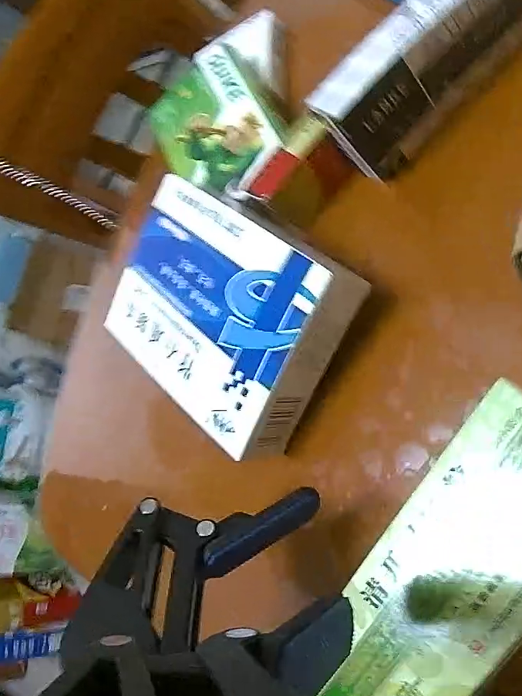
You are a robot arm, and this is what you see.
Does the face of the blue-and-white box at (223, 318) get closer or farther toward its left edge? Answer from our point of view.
farther
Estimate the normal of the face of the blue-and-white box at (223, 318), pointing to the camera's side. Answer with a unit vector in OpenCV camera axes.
[-0.66, -0.14, -0.74]
